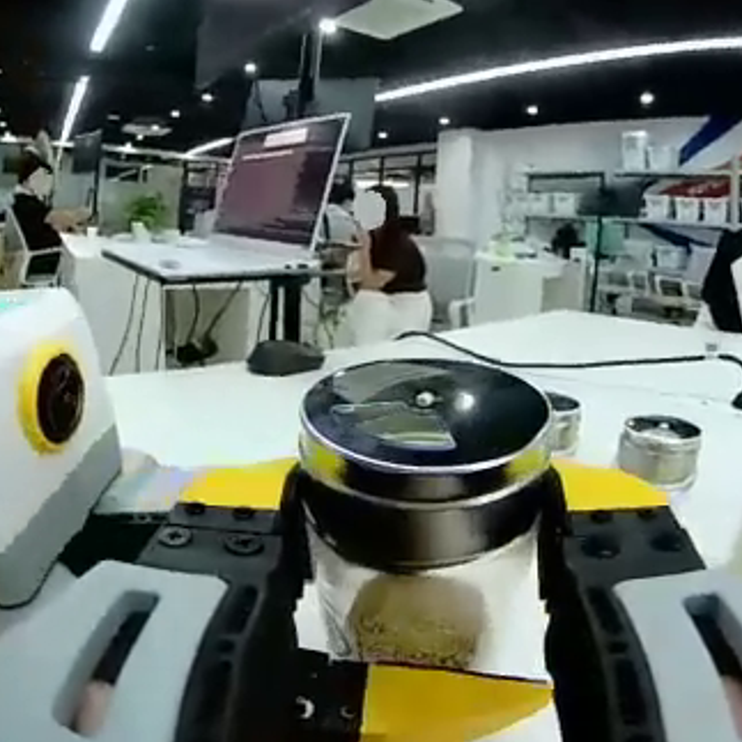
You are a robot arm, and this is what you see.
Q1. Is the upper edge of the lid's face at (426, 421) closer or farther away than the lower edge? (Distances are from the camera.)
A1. farther away

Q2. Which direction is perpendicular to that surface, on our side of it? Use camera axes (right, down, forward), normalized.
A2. x=-0.03, y=-0.90, z=-0.44

